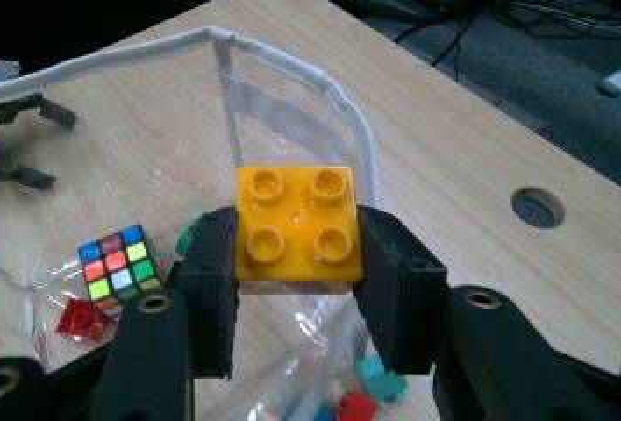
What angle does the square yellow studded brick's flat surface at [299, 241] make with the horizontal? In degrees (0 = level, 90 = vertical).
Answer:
7 deg
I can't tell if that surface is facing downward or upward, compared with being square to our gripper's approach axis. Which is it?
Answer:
Up
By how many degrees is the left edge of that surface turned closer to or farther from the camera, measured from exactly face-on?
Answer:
Closer by 3 deg
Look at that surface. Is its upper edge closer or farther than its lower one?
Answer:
Farther
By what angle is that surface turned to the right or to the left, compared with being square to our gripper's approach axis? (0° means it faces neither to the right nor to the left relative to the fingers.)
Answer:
Left by 3 deg
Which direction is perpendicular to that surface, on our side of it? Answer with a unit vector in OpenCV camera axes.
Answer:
x=0.08, y=-0.42, z=-0.90
